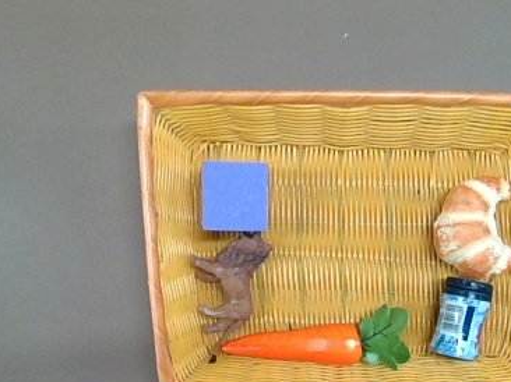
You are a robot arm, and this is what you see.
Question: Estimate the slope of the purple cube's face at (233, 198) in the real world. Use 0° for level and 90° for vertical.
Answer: 3°

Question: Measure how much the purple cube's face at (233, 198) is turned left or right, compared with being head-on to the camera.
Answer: Left by 5°

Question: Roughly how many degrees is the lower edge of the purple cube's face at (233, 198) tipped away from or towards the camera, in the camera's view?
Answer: Towards the camera by 5°

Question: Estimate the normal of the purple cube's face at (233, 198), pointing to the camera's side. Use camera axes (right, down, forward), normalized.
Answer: x=-0.05, y=-0.10, z=-0.99

